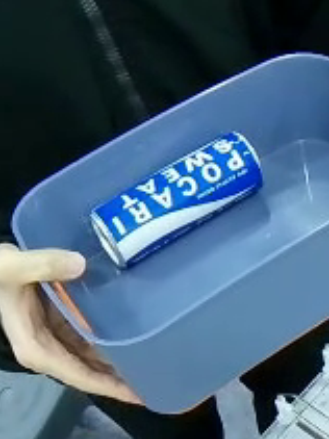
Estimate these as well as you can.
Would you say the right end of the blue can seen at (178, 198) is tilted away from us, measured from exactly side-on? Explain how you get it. Ends: right (256, 154); left (102, 245)
Axis, left to right (right, down, forward): (0.84, -0.51, 0.17)
Result: Yes
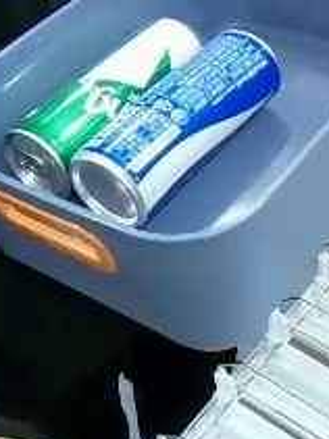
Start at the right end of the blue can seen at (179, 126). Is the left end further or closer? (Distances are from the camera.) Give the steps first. Ends: left (92, 209); right (269, 48)
Axis, right to left (right, down, forward): (-0.62, 0.65, -0.43)
Result: Closer
